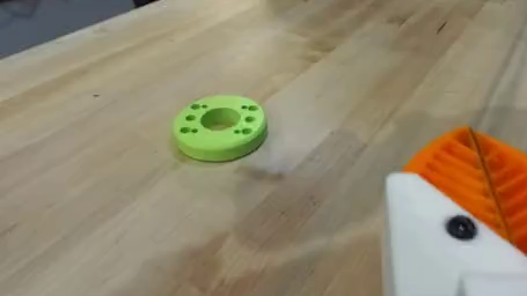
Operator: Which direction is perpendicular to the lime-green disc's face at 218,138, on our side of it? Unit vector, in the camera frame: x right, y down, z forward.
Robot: x=-0.08, y=-0.74, z=-0.66
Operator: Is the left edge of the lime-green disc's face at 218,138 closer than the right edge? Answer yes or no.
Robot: No.
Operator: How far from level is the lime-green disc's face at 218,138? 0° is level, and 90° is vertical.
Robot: 1°.
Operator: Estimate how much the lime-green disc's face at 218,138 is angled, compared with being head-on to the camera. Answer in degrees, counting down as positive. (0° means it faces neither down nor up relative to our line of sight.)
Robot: -50
